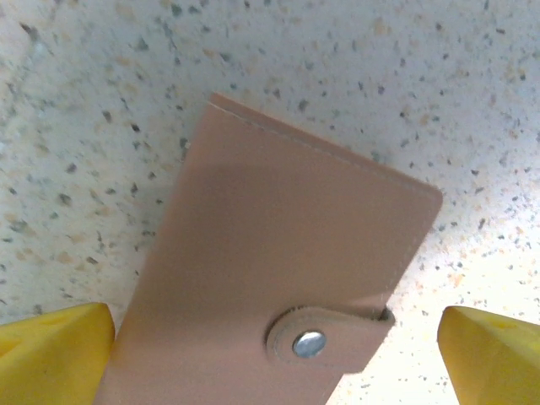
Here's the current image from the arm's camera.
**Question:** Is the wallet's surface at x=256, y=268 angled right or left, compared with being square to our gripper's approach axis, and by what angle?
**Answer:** right by 8 degrees

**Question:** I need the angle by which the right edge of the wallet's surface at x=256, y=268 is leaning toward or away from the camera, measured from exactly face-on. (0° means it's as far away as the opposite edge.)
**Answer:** away from the camera by 6 degrees

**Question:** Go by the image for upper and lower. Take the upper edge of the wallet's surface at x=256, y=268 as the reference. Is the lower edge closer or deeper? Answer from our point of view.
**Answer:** deeper

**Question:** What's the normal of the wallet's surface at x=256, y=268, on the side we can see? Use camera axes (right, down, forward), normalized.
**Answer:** (0.12, 0.35, -0.93)

